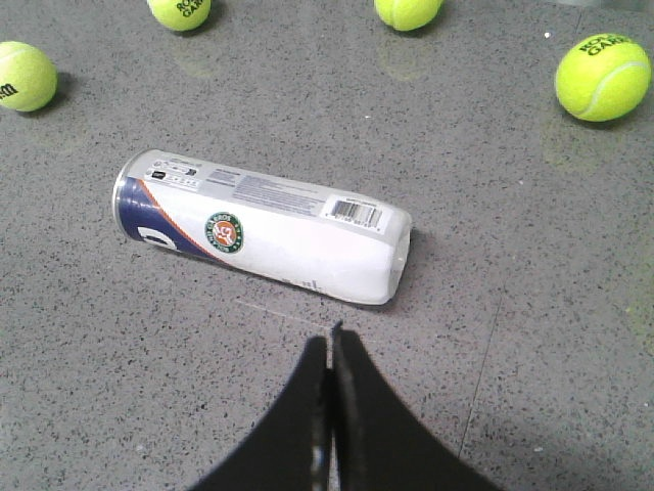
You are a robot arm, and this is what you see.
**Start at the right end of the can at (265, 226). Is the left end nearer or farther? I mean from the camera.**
Farther

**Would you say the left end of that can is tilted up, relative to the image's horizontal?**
Yes

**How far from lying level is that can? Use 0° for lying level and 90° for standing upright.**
1°

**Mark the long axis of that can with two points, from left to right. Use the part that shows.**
(115, 183) and (404, 266)

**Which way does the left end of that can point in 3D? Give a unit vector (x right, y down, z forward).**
x=-0.93, y=-0.27, z=0.26

